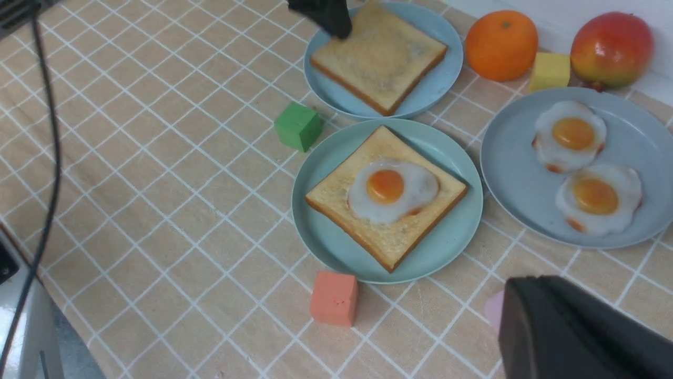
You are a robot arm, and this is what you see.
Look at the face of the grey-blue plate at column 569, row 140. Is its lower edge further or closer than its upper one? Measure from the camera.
Closer
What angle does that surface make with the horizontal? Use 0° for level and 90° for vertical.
4°
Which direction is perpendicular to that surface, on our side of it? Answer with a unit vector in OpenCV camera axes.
x=-0.21, y=-0.50, z=-0.84
